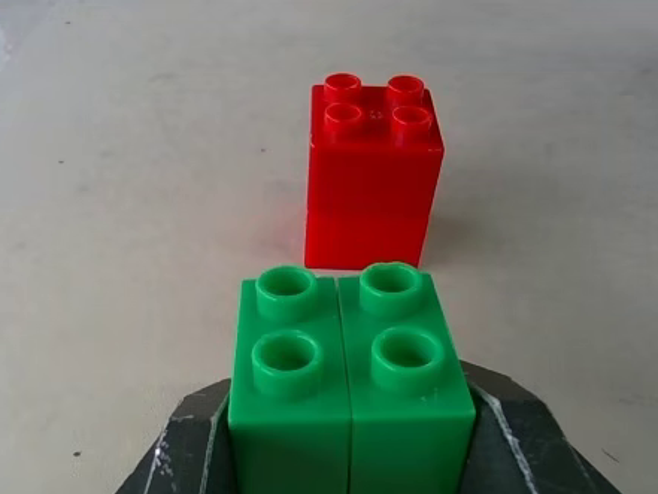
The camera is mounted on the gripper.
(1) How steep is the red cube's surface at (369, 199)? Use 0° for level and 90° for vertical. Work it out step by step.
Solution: Normal (right, down, forward): [-0.04, 0.53, -0.85]
Up: [0.05, -0.77, -0.63]
Result: 83 degrees
